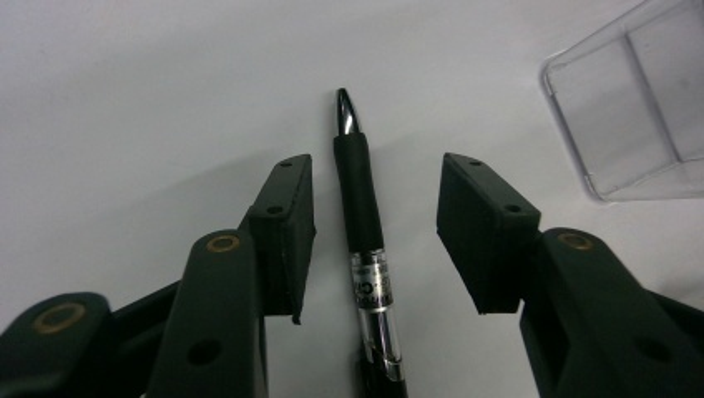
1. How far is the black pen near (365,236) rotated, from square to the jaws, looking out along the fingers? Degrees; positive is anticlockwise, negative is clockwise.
10
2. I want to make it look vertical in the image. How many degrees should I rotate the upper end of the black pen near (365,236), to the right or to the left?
Turn it right by 9 degrees
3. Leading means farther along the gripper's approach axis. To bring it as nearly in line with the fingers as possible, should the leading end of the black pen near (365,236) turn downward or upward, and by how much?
Turn it down by 69 degrees
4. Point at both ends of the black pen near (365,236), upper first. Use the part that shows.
(343,88) and (390,397)
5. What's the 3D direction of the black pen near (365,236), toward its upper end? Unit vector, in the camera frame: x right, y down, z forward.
(-0.15, -0.99, 0.04)
